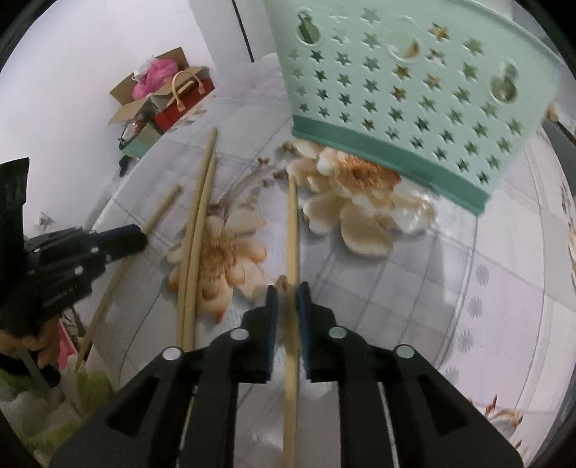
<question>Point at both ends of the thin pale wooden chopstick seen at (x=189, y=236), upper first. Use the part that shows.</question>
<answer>(x=215, y=127) and (x=179, y=347)</answer>
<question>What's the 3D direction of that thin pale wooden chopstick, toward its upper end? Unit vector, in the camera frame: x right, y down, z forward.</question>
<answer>[-0.04, -0.89, 0.45]</answer>
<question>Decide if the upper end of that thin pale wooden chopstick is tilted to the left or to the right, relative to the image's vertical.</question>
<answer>Right</answer>
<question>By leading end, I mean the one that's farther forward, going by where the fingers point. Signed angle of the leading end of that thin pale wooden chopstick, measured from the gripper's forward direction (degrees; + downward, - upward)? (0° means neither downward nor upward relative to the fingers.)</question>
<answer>-49</answer>
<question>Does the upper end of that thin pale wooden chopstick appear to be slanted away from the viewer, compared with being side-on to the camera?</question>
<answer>Yes</answer>
